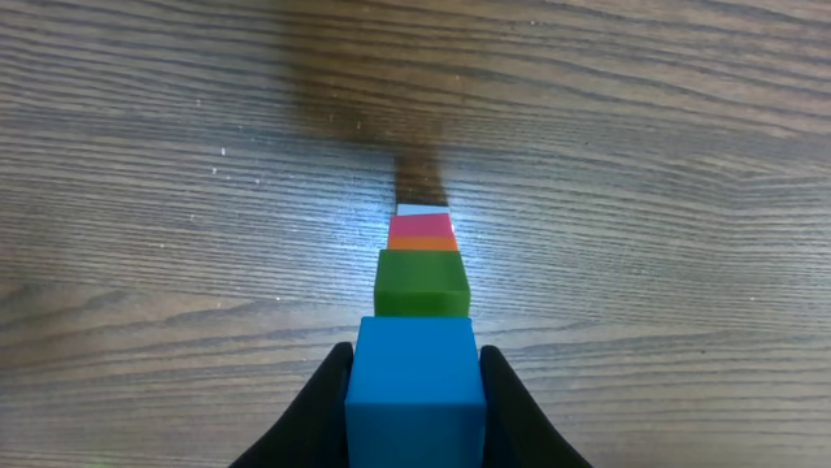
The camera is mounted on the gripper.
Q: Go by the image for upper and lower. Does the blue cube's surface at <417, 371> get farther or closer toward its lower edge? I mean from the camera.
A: Closer.
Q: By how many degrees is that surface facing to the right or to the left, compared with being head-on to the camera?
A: To the right by 1 degree.
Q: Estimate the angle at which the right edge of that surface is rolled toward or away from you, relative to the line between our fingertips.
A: Toward me by 1 degree.
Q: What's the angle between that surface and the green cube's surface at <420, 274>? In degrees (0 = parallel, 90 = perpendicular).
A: 3 degrees.
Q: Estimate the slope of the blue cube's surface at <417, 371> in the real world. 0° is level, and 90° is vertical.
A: 82 degrees.
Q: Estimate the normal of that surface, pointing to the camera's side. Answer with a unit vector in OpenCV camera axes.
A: x=0.01, y=-0.88, z=-0.48
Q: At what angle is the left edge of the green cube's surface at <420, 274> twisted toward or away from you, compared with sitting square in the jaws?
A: Away from me by 1 degree.
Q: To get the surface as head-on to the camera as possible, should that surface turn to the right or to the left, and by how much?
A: Turn it to the left by 1 degree.
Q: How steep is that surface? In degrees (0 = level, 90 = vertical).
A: 85 degrees.
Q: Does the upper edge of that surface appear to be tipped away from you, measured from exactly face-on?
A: Yep.
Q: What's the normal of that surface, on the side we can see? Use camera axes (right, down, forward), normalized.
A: x=0.01, y=-0.90, z=-0.43
